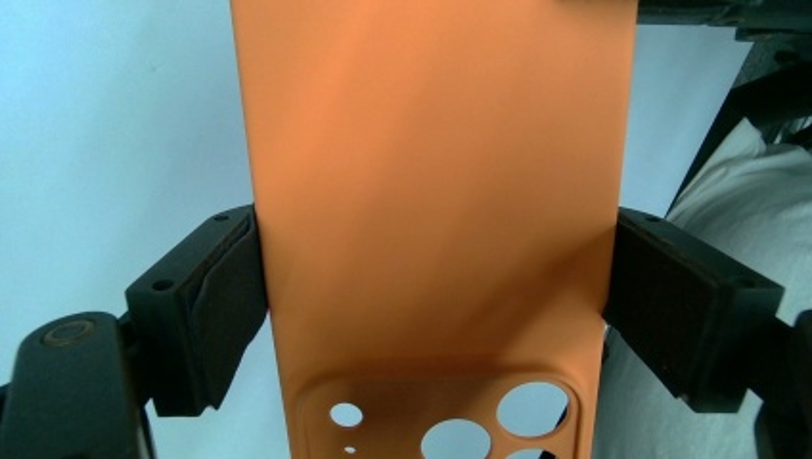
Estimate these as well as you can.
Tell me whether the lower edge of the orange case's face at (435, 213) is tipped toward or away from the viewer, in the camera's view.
Away
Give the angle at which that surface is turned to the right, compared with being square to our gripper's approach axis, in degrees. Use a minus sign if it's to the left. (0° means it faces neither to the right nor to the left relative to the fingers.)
1
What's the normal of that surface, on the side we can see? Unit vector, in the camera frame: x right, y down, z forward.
(0.02, 0.25, -0.97)
